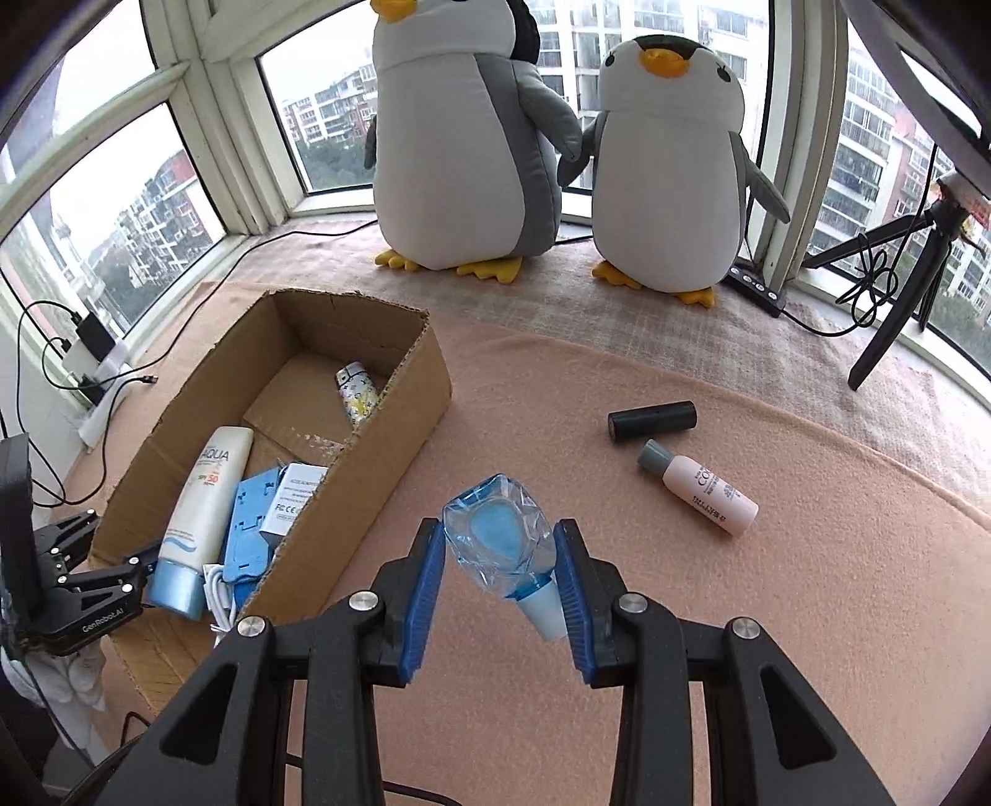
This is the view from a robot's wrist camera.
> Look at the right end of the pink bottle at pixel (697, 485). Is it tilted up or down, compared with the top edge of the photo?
down
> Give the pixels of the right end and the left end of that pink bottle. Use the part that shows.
(751, 523) and (642, 448)
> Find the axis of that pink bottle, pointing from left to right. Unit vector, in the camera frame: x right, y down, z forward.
[0.67, 0.47, -0.58]
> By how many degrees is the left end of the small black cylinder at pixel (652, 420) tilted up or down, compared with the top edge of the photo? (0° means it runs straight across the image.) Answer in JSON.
{"direction": "down", "degrees": 10}
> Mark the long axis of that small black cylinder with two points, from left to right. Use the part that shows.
(608, 428) and (696, 413)
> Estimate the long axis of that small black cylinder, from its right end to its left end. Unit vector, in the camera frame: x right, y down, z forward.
[-0.99, 0.16, 0.05]
